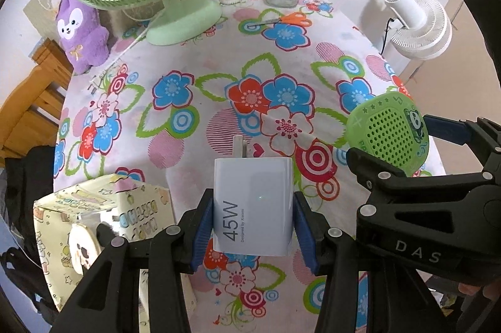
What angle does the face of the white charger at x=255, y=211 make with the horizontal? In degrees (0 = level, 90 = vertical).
10°.
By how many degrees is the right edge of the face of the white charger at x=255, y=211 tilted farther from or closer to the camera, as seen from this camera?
Closer to the camera by 11°.
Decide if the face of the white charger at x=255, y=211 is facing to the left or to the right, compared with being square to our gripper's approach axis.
To the left.
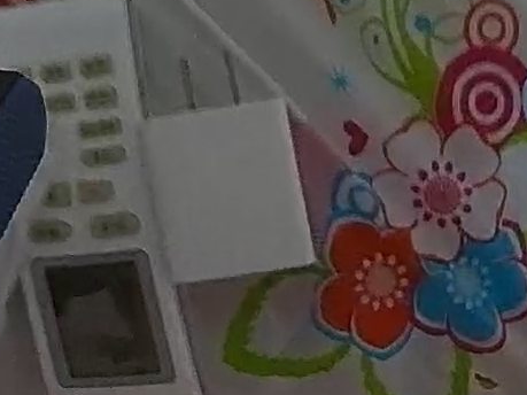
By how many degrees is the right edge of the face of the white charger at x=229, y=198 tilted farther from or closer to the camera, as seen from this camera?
Closer to the camera by 9°.
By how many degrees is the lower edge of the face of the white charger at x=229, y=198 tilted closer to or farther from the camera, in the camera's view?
Farther from the camera by 5°.
